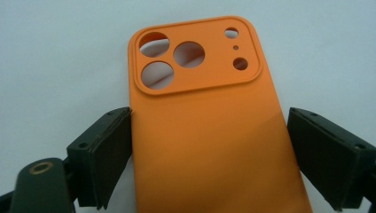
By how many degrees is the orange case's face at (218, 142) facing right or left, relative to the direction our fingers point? 3° left
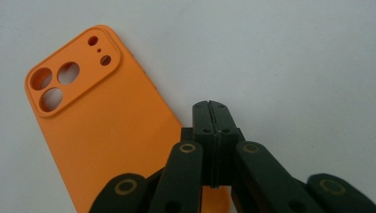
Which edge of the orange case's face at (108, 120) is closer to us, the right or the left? the right edge
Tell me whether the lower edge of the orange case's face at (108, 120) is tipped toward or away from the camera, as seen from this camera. toward the camera
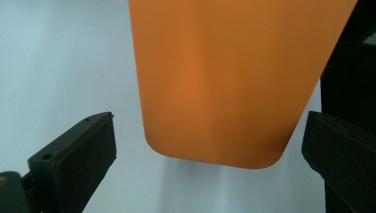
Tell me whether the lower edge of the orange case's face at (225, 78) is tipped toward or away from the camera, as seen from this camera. away from the camera
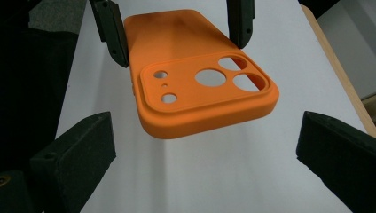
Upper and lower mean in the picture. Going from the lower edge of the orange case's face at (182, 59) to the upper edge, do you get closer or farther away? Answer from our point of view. farther away
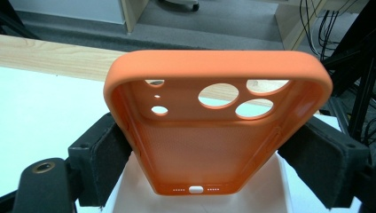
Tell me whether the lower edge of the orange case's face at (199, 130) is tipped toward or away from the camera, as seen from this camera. away from the camera
